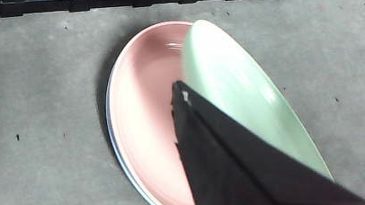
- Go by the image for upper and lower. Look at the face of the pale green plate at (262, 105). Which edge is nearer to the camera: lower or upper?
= the lower edge
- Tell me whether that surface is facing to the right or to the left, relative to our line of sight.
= to the right
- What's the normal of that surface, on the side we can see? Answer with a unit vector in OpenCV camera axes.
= x=0.48, y=-0.28, z=-0.83
